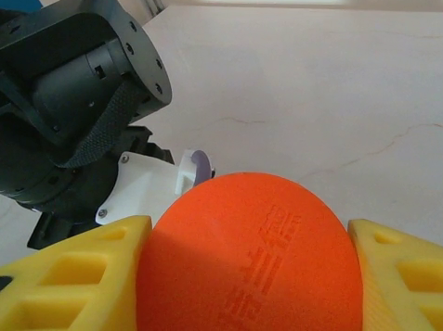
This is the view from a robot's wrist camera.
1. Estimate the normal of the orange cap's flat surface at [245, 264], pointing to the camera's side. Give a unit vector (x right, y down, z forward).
(-0.03, -0.38, -0.92)
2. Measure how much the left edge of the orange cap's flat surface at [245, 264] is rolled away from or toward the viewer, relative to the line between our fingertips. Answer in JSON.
{"direction": "toward", "degrees": 2}
